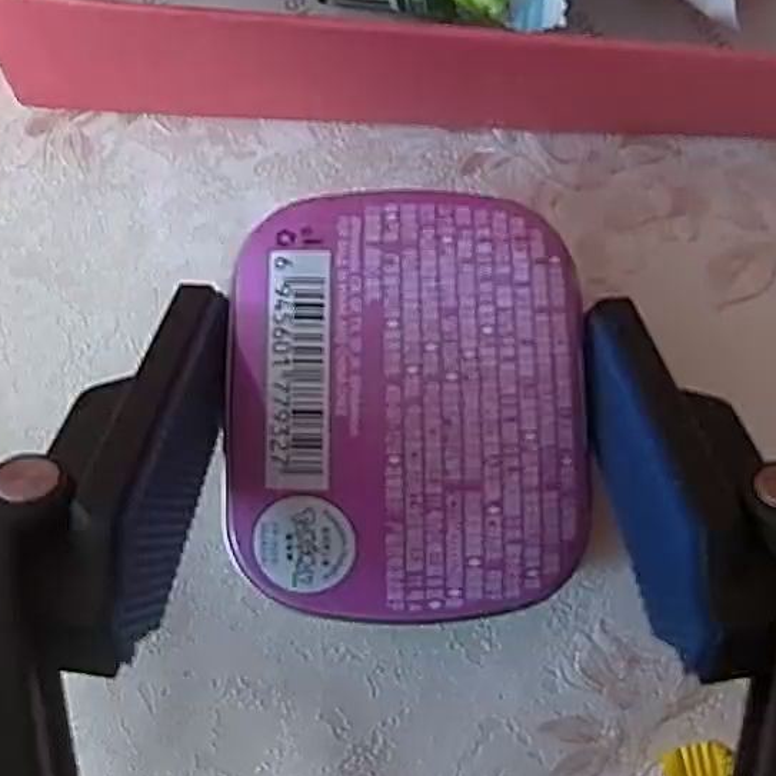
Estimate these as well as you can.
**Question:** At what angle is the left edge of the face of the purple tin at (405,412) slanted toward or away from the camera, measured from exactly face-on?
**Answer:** 2 degrees toward.

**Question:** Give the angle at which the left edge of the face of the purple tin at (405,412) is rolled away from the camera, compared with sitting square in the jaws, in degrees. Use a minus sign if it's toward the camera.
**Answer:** -1

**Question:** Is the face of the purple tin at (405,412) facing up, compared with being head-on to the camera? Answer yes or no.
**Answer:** Yes.

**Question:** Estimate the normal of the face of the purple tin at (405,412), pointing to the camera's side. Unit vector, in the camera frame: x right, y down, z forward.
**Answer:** x=0.02, y=-0.17, z=-0.99

